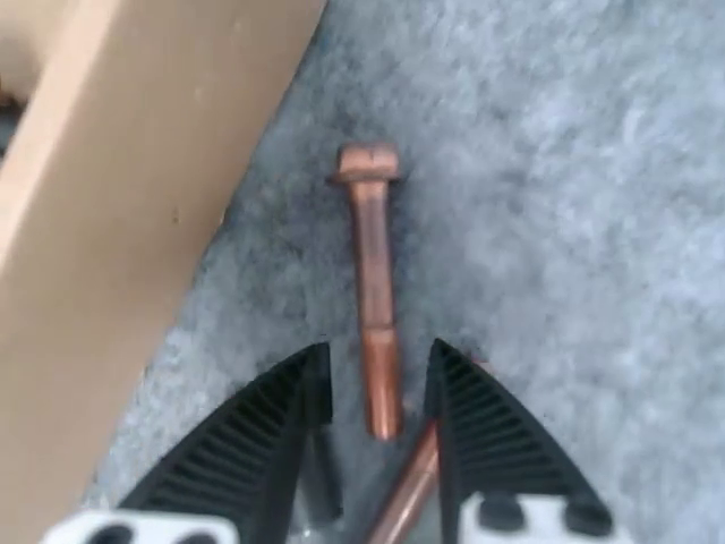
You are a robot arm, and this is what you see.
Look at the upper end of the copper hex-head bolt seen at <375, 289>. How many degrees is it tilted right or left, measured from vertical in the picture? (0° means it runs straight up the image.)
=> 4 degrees left
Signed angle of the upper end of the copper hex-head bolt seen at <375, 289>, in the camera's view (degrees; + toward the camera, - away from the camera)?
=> 6
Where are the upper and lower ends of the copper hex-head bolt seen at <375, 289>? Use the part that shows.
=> <364, 143> and <386, 439>
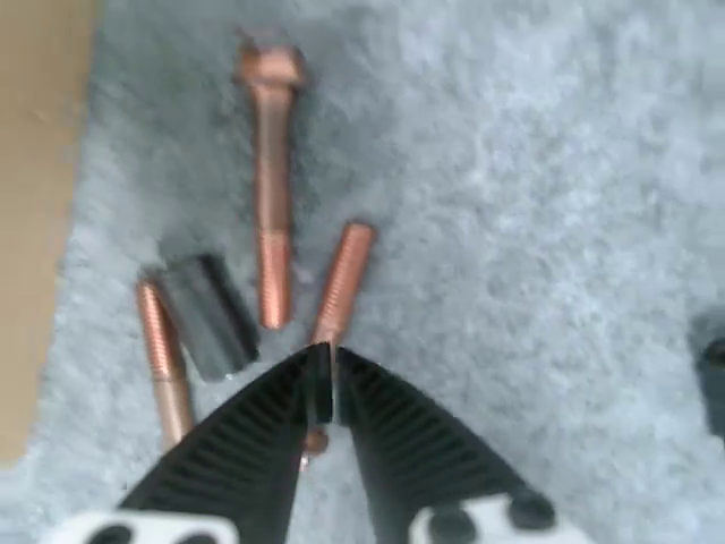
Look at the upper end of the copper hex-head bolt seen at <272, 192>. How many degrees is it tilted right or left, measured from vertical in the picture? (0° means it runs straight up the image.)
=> 1 degree left
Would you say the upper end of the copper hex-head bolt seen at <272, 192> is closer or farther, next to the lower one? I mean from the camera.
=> Closer
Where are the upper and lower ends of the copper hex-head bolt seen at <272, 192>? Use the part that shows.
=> <270, 43> and <275, 328>
